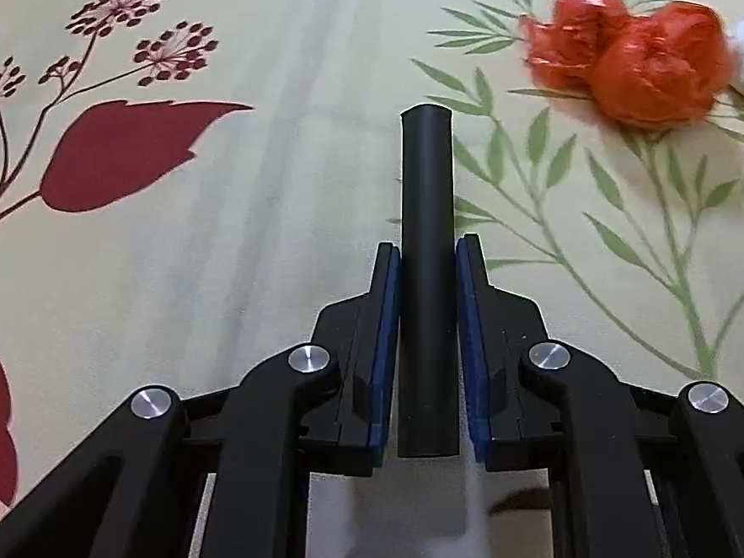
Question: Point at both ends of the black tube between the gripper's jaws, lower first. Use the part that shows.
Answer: (427, 457) and (426, 104)

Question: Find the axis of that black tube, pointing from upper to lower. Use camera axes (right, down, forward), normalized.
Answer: (-0.05, 0.93, -0.36)

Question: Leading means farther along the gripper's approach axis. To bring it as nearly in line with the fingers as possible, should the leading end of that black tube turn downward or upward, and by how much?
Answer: turn it 37 degrees down

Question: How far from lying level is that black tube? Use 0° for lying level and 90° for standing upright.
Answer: 6 degrees

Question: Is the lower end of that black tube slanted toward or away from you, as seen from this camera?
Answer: toward

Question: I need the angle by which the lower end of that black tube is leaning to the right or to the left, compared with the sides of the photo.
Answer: 0 degrees

